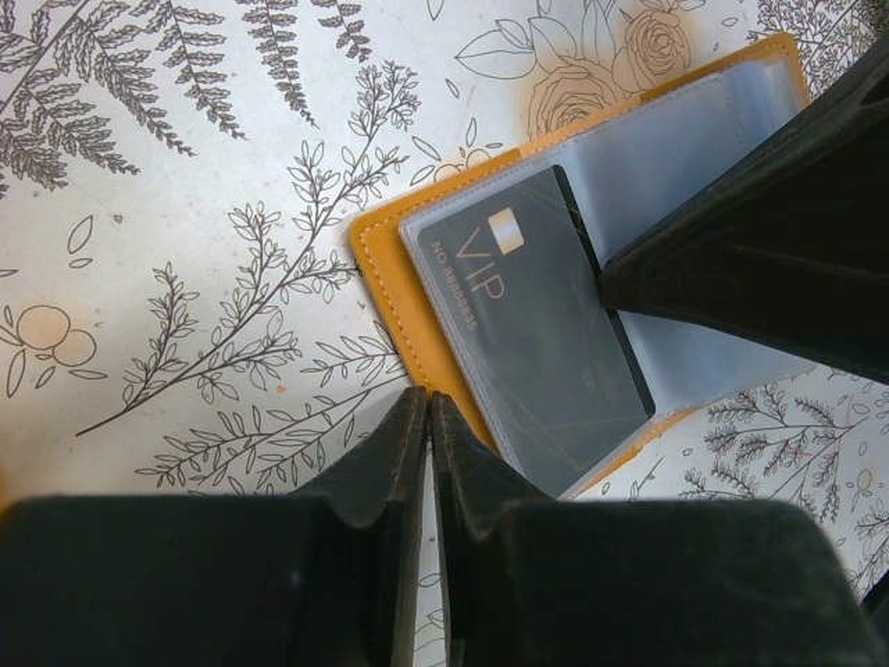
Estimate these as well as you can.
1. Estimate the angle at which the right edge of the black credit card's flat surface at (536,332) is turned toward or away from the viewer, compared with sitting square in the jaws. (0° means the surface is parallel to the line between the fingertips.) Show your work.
Normal (right, down, forward): [0.36, 0.03, -0.93]
Line between the fingertips: [1.00, 0.01, 0.02]
Result: Away from the viewer by 20 deg.
